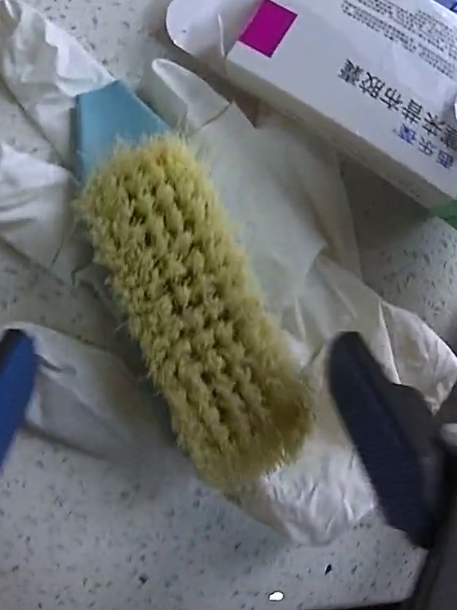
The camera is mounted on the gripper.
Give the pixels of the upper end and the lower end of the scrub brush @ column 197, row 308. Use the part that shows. column 127, row 142 and column 269, row 473
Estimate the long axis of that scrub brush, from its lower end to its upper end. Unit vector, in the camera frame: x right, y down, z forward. (-0.39, -0.91, -0.12)
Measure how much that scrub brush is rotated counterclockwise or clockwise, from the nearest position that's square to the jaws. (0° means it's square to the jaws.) counterclockwise by 25°
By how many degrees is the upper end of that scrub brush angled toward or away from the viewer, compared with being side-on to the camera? toward the viewer by 7°
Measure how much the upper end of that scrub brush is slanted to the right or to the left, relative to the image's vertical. to the left by 23°
